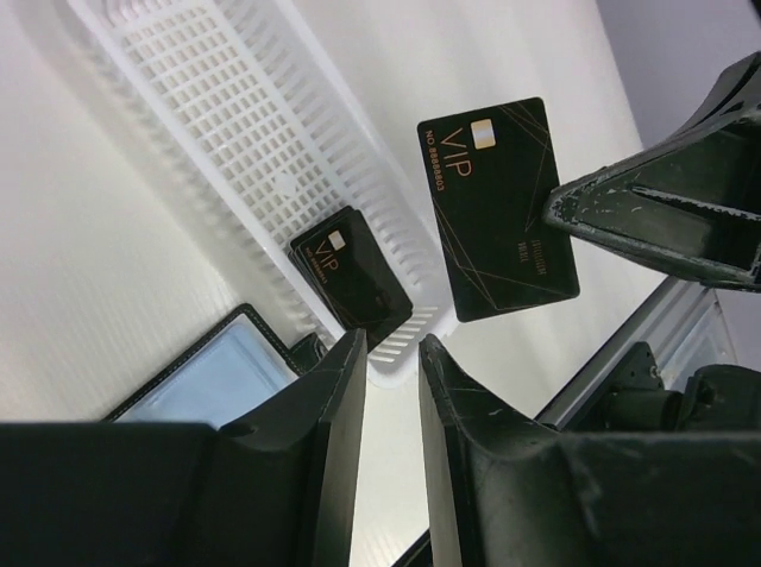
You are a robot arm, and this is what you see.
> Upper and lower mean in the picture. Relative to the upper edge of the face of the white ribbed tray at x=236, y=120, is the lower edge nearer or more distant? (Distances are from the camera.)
Nearer
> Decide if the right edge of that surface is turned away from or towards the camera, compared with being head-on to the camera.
Away
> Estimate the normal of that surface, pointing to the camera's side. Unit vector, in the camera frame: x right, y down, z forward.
(0.55, -0.10, -0.83)
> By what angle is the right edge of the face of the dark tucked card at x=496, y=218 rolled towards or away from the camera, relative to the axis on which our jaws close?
0 degrees
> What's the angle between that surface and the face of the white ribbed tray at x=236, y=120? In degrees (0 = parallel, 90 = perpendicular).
36 degrees
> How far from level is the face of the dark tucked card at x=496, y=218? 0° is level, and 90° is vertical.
36 degrees
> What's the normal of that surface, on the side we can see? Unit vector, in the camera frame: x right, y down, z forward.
(-0.03, 0.02, -1.00)
